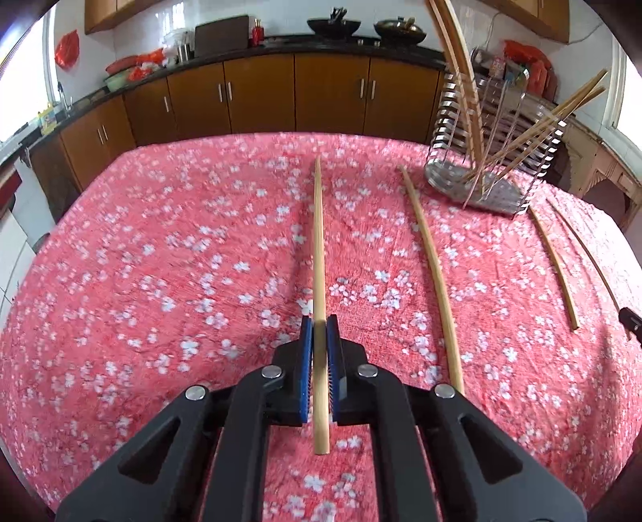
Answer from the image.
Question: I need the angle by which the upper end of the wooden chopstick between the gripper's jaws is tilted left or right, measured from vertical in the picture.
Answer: 1 deg left

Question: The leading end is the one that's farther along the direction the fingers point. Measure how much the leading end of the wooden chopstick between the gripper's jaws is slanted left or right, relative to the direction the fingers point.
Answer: 1 deg left

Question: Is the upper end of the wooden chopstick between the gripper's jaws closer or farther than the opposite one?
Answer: Farther

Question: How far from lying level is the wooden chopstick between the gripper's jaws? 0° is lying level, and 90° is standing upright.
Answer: 2 deg

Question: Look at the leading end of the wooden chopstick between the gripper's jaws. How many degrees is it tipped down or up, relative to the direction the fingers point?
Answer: 33 deg up

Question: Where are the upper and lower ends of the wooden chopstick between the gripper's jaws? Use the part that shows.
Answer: (317, 156) and (321, 454)

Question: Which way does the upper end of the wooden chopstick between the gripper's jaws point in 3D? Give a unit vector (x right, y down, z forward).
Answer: x=-0.01, y=-0.75, z=0.66

